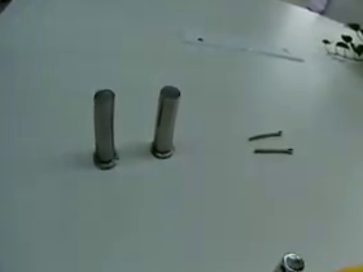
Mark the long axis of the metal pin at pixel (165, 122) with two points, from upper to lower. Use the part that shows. (171, 86) and (161, 158)
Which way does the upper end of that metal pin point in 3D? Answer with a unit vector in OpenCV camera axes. (0.14, -0.76, -0.64)
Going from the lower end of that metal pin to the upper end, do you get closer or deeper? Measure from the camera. Closer
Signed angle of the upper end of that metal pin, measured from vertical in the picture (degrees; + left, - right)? -8
